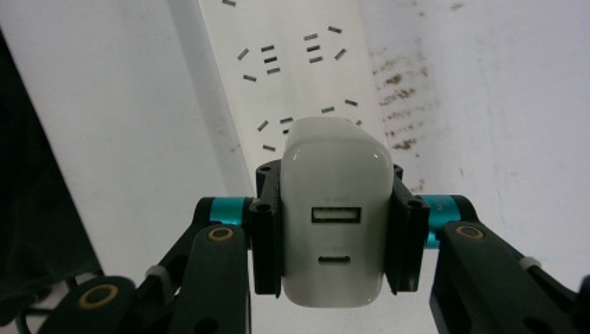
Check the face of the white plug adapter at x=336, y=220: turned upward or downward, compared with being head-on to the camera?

downward

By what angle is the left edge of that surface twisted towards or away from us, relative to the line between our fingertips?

1° away from us

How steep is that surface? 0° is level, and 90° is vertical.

3°

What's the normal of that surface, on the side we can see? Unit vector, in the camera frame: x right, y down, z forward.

[-0.01, 0.24, -0.97]

